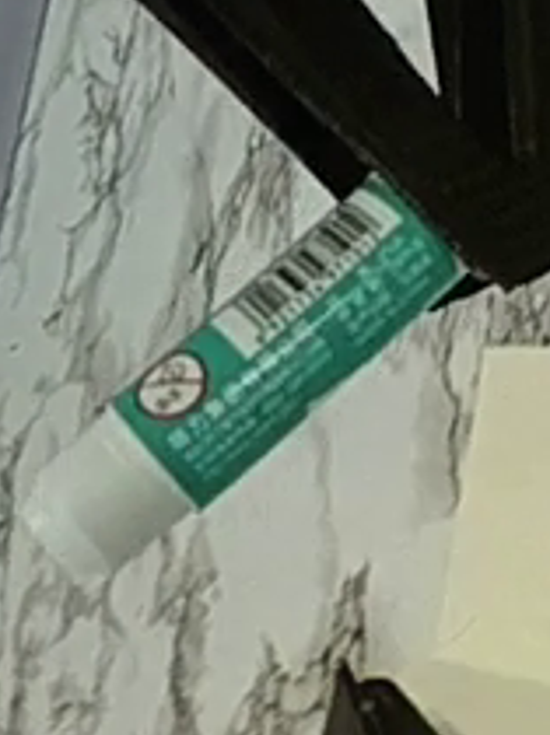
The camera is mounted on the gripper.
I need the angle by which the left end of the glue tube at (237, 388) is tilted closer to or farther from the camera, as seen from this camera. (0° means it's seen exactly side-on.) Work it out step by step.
Ends: left (43, 547); right (426, 223)
Axis, right to left (right, down, forward): x=-0.75, y=0.65, z=-0.12
Result: 5° closer.
